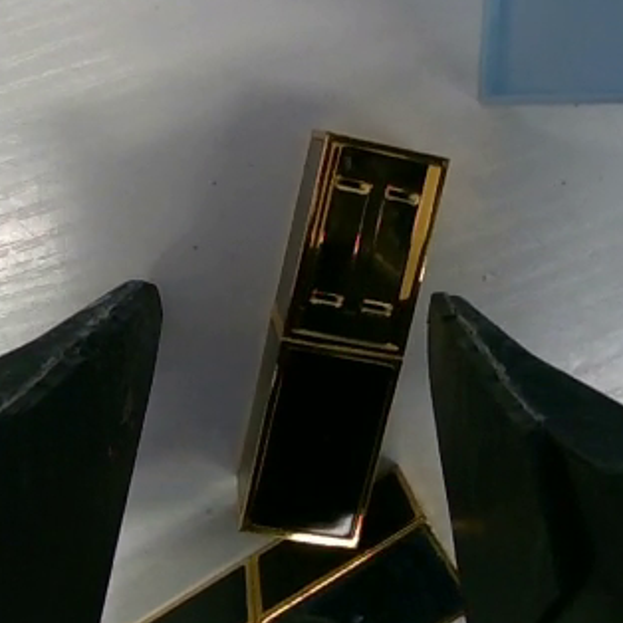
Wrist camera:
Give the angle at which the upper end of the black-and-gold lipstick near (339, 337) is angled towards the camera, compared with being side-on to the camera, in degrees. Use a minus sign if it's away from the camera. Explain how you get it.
Ends: upper (381, 143); lower (293, 542)
Axis, lower to upper (right, down, forward): (0.21, -0.95, -0.22)
Result: 15
